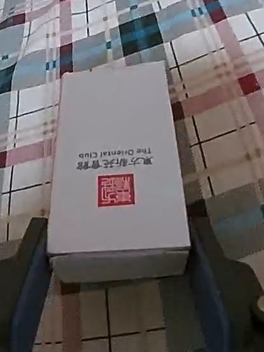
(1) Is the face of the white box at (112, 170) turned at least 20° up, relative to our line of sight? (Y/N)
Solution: Y
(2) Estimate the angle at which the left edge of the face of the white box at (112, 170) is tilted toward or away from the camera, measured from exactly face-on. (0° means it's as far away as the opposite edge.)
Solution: Away from the camera by 6°
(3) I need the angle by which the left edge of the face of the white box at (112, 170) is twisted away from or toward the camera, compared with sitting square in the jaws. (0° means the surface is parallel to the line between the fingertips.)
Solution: Away from the camera by 5°
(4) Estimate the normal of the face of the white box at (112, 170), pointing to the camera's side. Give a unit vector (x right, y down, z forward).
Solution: (-0.06, -0.51, -0.86)
